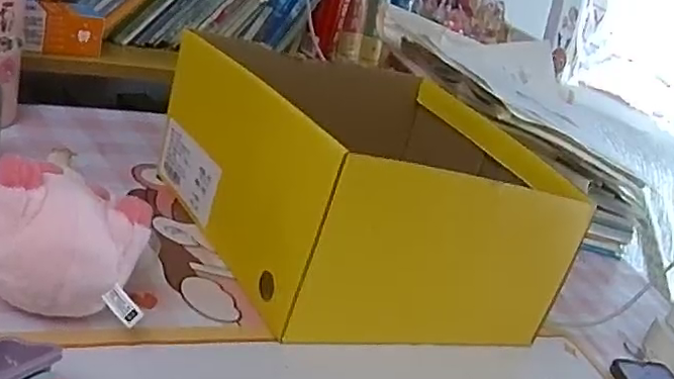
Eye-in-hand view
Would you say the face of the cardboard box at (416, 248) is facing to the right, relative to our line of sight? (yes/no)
Yes.
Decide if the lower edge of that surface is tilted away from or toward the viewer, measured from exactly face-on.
Away.
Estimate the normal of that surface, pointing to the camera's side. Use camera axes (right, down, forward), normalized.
[0.48, 0.48, -0.73]
